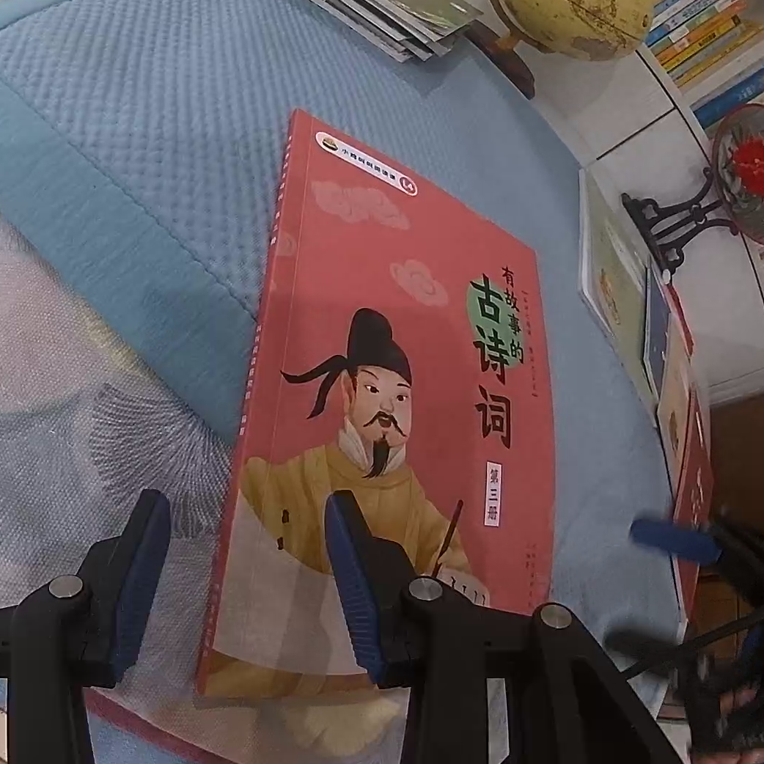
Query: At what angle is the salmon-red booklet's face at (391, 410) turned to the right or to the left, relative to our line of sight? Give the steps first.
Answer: Normal (right, down, forward): (0.60, -0.24, -0.76)
Result: 39 degrees to the right.
